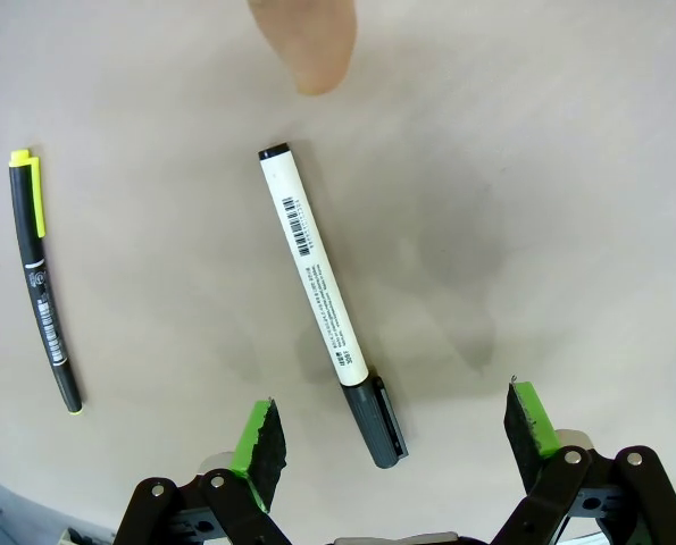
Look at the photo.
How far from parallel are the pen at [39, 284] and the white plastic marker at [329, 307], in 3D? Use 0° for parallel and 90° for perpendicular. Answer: 24°
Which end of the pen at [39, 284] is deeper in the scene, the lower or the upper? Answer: lower
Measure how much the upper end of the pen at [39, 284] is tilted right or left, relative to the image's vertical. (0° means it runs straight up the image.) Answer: 12° left
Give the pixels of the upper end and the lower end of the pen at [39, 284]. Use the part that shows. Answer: [21, 150] and [77, 413]
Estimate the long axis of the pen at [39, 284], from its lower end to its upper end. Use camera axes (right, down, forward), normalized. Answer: [0.10, -0.90, -0.42]
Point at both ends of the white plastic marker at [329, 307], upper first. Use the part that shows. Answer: [271, 147] and [392, 466]
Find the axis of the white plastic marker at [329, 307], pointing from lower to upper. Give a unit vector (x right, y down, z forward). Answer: [-0.31, -0.89, -0.34]
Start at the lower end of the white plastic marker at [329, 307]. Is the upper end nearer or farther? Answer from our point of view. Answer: nearer
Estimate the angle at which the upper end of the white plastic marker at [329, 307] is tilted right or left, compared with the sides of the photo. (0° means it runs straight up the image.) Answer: 21° left
